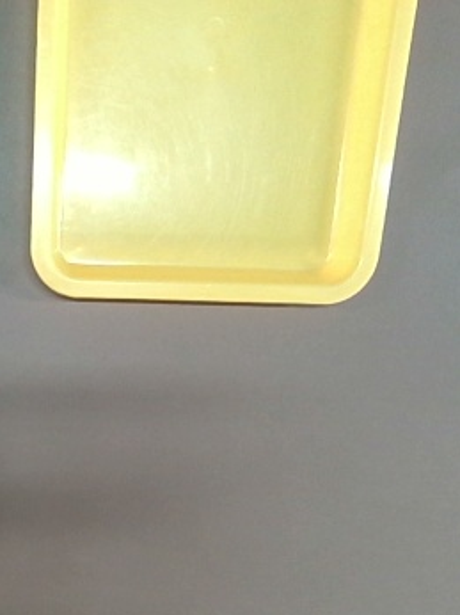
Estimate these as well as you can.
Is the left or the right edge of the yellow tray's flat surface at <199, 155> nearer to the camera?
The left edge.

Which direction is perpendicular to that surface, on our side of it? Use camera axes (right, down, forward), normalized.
(0.31, 0.08, -0.95)

